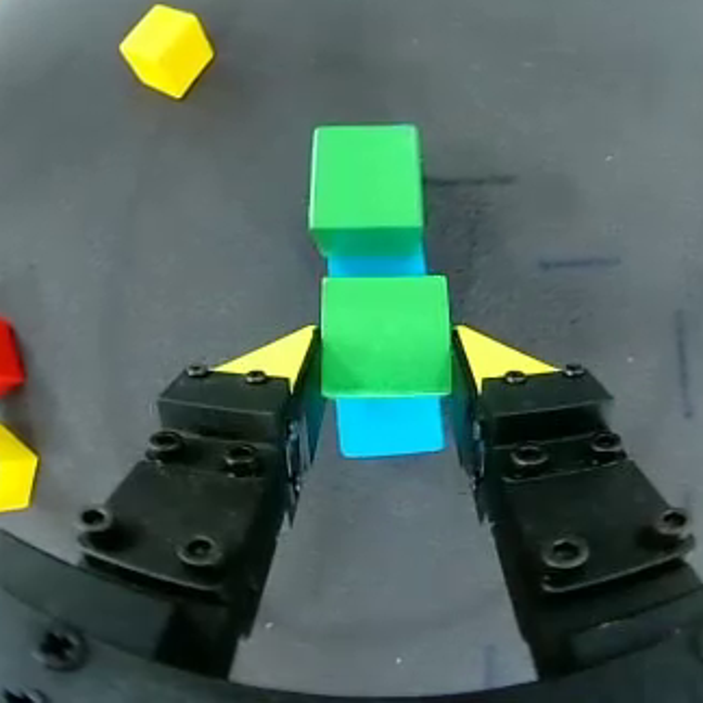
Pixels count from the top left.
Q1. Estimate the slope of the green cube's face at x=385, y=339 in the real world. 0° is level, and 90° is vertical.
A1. 2°

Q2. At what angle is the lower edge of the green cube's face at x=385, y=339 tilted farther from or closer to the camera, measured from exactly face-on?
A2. Closer to the camera by 5°

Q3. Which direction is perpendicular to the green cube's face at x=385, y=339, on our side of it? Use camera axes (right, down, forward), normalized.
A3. x=-0.07, y=-0.07, z=-1.00

